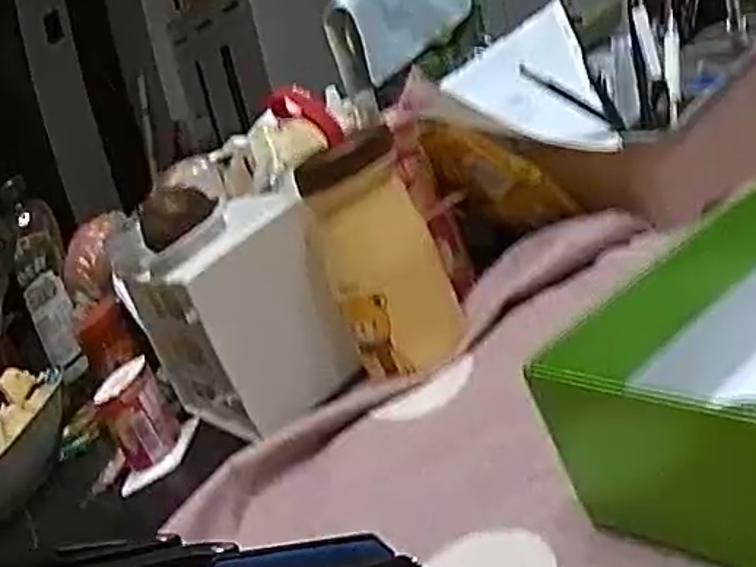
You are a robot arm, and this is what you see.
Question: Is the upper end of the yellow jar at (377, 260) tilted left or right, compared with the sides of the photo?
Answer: Left.

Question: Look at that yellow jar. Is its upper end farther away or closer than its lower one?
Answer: Closer.

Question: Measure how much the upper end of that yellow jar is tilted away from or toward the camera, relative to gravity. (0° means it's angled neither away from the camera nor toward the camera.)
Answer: Away by 7°.

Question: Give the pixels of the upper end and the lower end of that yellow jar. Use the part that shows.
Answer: (336, 144) and (424, 373)

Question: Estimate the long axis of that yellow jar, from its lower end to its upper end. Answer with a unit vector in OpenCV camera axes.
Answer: (-0.42, -0.89, -0.18)

